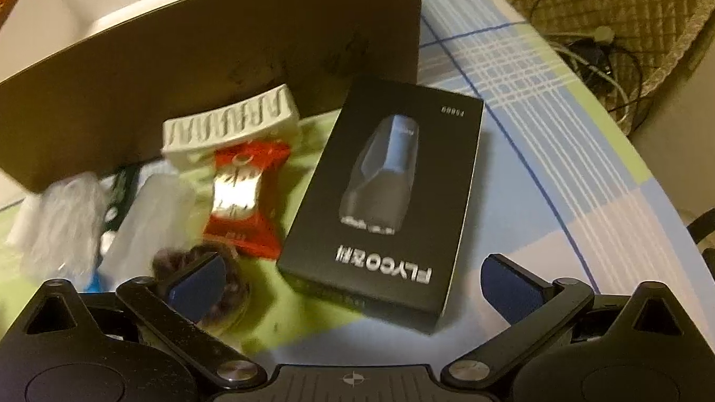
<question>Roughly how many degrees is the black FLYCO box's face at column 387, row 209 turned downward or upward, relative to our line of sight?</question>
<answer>upward by 25 degrees</answer>
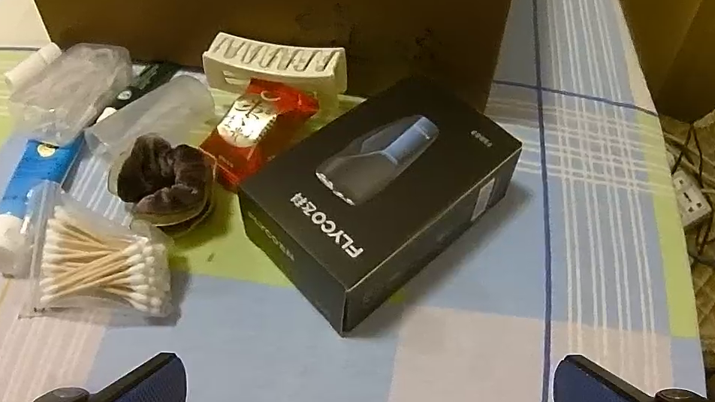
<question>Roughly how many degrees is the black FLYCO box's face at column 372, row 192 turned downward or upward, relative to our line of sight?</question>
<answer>upward by 38 degrees</answer>
